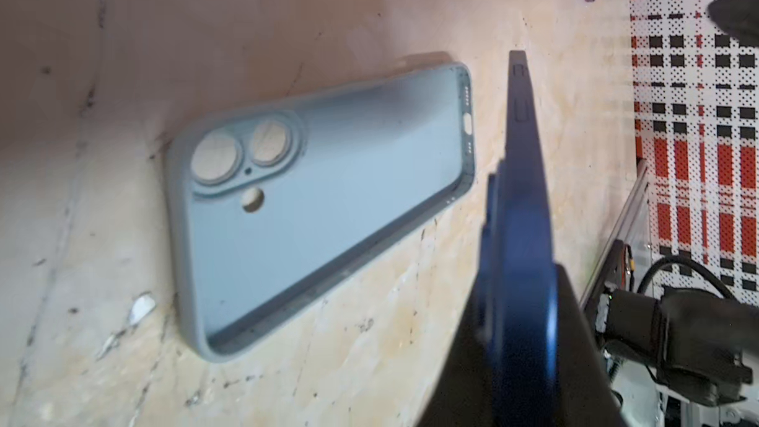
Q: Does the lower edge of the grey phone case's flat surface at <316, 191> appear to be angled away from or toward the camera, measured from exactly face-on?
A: Away
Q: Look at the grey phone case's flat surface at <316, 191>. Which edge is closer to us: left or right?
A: Left
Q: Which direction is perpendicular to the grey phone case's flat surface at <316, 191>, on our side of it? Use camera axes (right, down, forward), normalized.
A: x=0.70, y=0.18, z=-0.69
